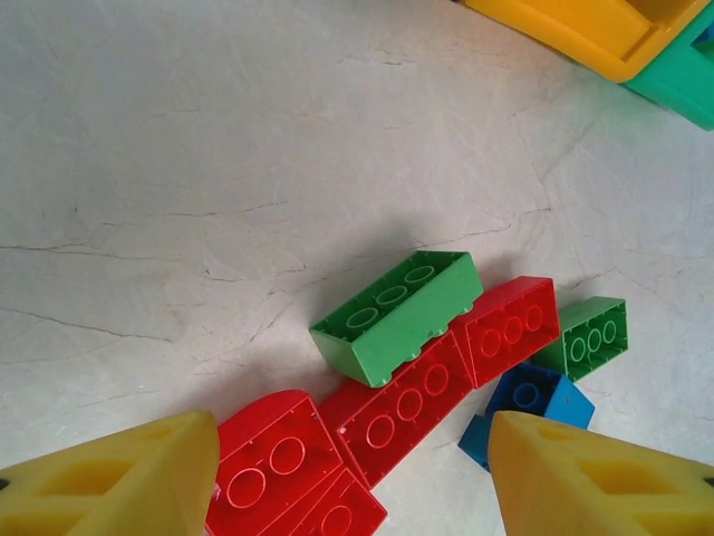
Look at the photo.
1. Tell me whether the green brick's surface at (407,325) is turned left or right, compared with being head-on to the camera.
right
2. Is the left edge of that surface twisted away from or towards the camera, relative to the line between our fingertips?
towards
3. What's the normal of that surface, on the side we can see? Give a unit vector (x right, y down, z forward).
x=0.53, y=0.03, z=-0.85
